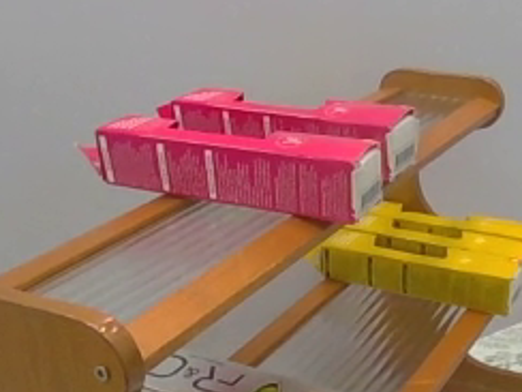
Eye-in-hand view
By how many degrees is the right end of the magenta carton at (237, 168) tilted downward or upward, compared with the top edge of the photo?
8 degrees downward
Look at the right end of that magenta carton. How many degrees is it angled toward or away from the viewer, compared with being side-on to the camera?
30 degrees toward the viewer
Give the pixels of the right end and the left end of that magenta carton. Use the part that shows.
(382, 188) and (84, 147)
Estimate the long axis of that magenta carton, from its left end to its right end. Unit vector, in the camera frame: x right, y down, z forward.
[0.88, 0.12, -0.47]
